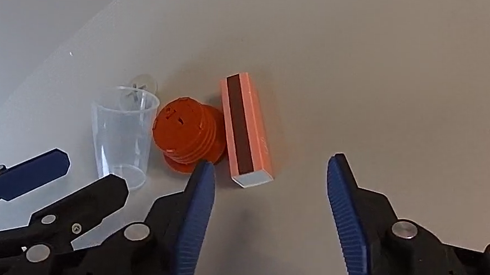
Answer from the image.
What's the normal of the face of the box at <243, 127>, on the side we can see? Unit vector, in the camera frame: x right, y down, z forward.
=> x=-0.34, y=-0.39, z=-0.86
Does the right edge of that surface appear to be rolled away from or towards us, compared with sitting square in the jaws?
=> Towards.
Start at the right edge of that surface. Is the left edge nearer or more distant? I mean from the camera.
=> More distant.
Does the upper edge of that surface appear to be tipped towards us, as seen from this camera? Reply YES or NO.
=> NO
